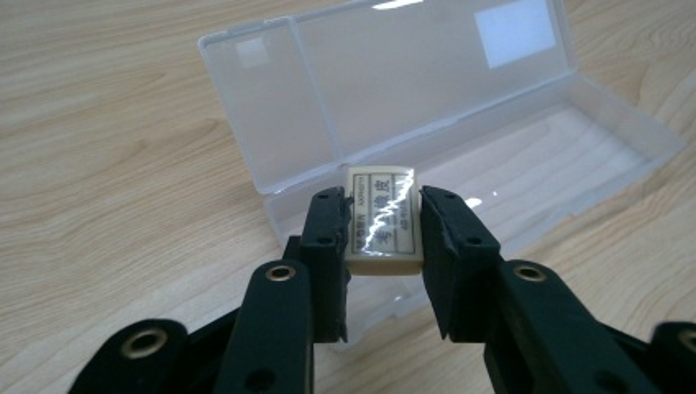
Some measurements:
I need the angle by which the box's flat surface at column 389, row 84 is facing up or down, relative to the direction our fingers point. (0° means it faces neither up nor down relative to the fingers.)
up by 11°
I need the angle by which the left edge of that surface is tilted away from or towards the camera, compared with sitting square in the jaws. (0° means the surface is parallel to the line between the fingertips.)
towards the camera by 22°
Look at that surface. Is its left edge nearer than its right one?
yes
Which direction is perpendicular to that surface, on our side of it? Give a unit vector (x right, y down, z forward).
[0.37, 0.11, -0.92]
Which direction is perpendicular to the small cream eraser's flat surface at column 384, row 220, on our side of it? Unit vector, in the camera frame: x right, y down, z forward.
[0.00, -0.55, -0.84]
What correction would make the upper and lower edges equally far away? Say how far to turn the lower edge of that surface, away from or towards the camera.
turn it away from the camera by 30°
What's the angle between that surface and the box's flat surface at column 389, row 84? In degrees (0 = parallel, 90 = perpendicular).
45°
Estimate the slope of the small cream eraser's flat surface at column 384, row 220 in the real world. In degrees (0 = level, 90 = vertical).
3°
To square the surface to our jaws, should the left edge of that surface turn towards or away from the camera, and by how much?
0°
